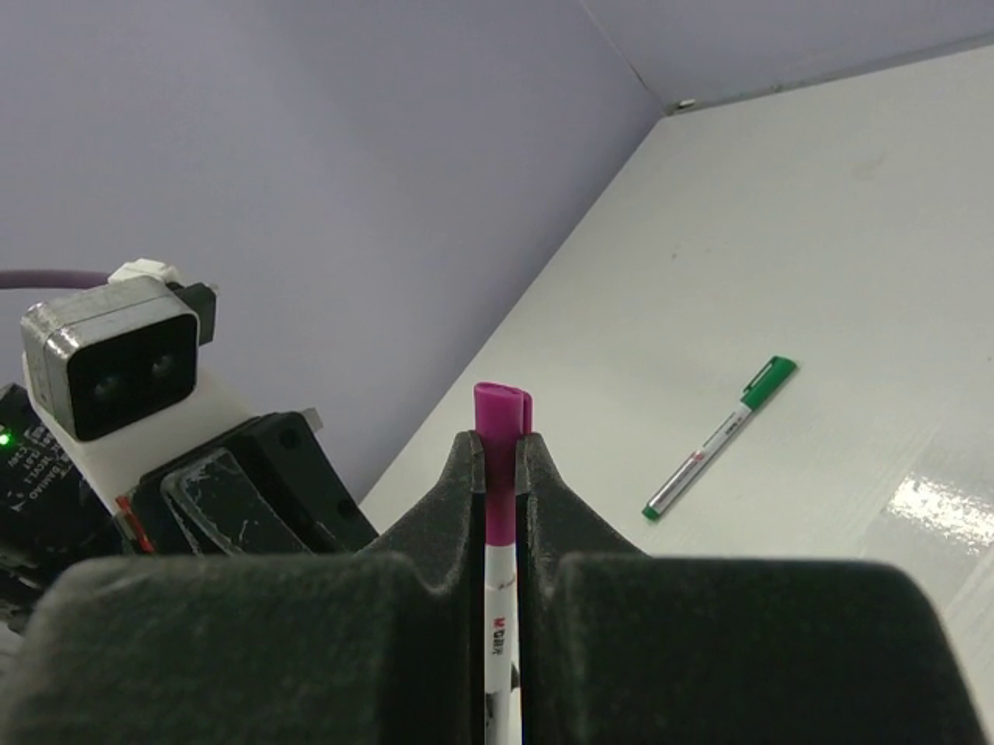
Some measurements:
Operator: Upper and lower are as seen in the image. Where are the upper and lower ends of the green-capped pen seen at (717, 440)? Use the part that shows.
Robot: (789, 358) and (647, 518)
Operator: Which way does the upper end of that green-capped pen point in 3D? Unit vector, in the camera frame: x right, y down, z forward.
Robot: (0.65, -0.76, -0.06)
